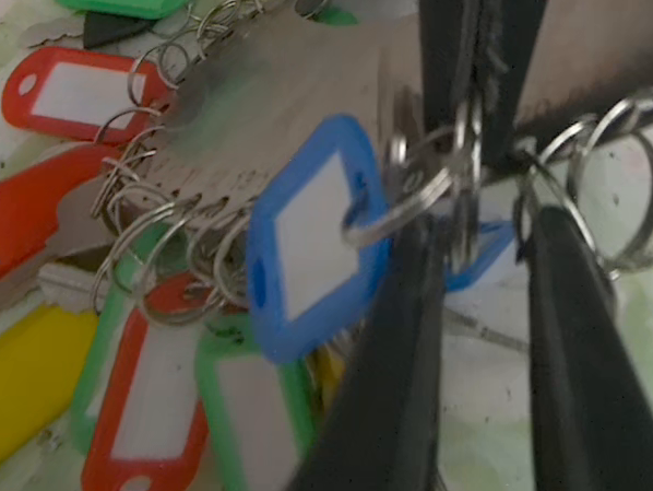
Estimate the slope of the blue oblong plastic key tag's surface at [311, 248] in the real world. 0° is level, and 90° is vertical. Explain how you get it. Normal (right, down, forward): (-0.75, -0.14, -0.65)
Up: (-0.23, -0.17, -0.96)
Result: 35 deg.
